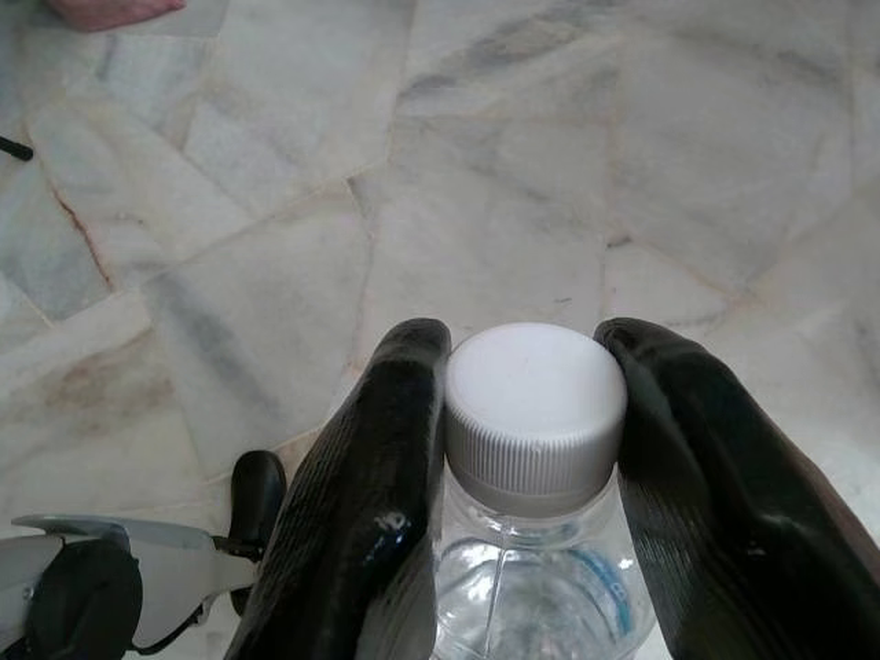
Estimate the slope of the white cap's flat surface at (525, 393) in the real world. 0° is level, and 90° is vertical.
36 degrees
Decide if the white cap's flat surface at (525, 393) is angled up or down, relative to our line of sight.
Up
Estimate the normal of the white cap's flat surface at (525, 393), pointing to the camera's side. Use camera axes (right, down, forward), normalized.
[-0.01, -0.79, -0.61]
